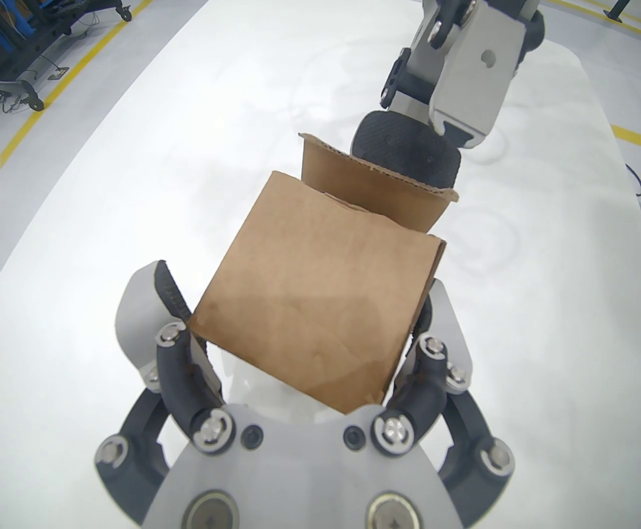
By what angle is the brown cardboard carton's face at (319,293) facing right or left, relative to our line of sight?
right by 3 deg

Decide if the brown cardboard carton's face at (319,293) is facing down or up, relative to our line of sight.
up

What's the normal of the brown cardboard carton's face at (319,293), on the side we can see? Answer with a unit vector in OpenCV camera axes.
x=0.06, y=-0.37, z=-0.93

